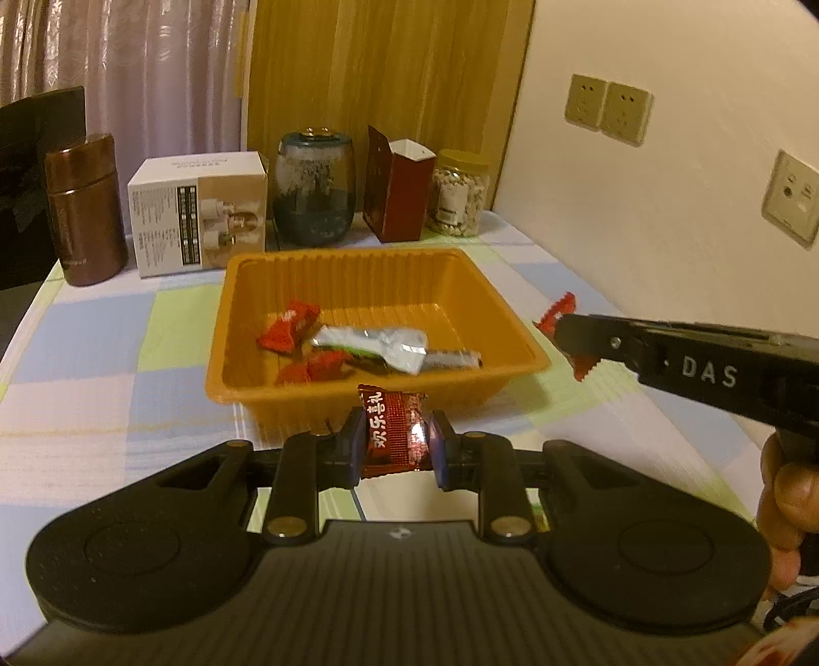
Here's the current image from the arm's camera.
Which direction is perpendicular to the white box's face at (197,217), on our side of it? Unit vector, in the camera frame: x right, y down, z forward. x=0.42, y=0.58, z=-0.70
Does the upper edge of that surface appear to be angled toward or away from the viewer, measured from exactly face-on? toward the viewer
